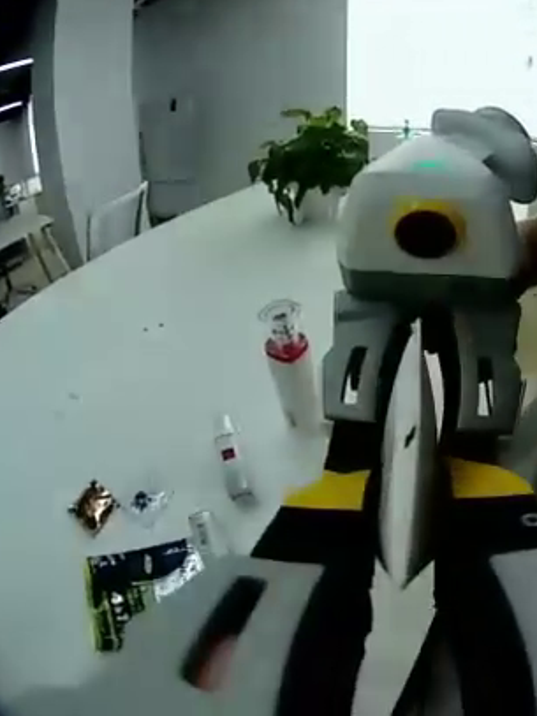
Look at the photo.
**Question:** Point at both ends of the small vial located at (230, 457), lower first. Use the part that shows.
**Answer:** (240, 499) and (222, 414)

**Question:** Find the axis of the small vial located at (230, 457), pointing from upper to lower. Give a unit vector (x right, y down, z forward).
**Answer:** (0.19, 0.62, -0.77)

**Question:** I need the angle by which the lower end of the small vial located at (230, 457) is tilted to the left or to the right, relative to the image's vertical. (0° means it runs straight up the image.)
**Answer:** To the right by 12 degrees

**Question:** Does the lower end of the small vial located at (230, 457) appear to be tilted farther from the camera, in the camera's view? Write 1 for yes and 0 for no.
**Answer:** 0

